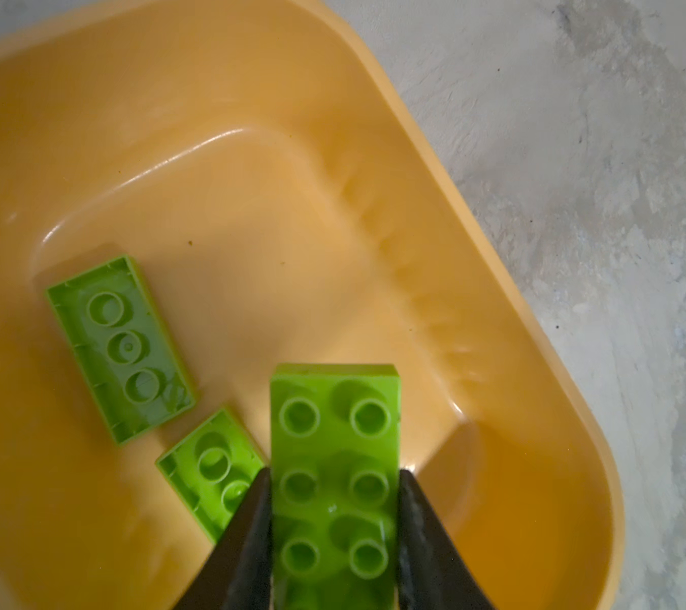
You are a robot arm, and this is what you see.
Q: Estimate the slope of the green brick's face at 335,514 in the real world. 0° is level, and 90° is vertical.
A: 17 deg
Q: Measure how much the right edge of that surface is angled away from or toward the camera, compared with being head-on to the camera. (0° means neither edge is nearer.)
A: 0 deg
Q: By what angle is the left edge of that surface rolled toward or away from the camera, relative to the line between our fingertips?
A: 0 deg
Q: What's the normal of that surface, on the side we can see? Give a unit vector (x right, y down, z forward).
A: x=0.02, y=0.04, z=-1.00
